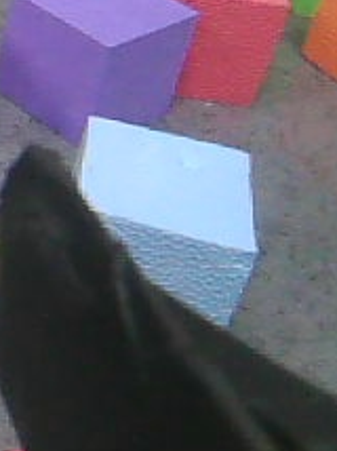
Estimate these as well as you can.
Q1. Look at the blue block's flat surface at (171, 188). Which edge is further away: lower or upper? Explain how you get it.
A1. Normal (right, down, forward): x=0.28, y=-0.74, z=-0.61
Result: upper

